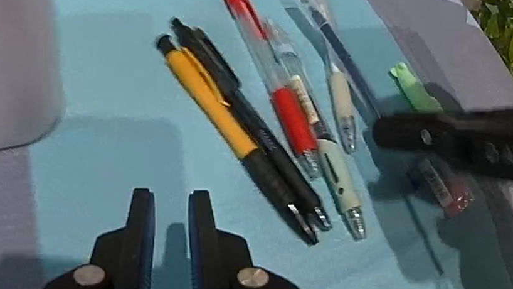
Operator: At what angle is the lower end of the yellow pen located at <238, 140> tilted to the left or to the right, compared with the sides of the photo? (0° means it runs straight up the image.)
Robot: 35° right
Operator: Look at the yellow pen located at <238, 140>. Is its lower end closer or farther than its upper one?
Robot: closer
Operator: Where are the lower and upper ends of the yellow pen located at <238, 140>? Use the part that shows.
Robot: <312, 245> and <162, 35>
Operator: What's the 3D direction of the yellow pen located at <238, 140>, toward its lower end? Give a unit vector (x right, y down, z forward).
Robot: (0.58, 0.79, -0.21)
